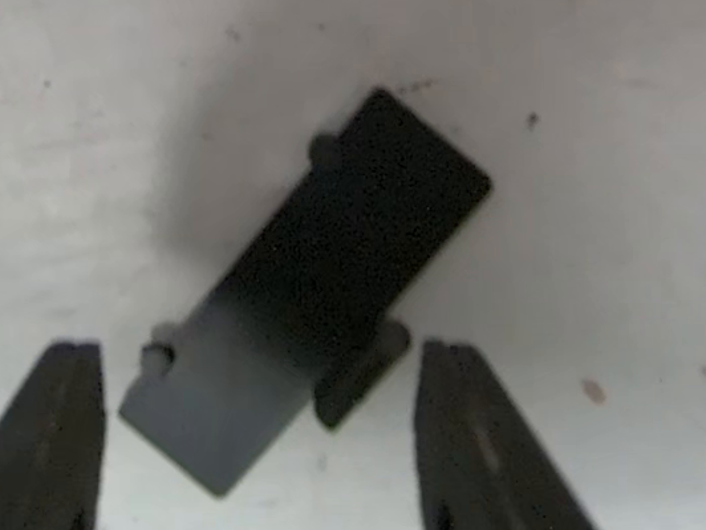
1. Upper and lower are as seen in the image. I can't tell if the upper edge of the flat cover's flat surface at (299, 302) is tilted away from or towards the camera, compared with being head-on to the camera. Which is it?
Towards
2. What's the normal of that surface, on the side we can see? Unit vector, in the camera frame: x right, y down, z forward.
x=-0.05, y=0.52, z=-0.86
